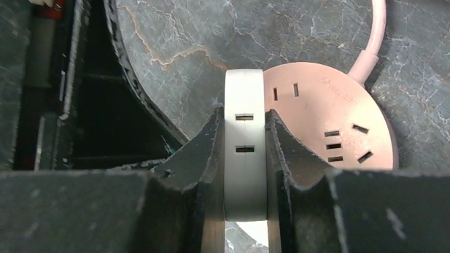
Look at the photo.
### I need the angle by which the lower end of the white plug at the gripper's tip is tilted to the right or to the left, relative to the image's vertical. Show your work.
Ends: lower (246, 220); upper (242, 69)
Result: 1 deg to the right

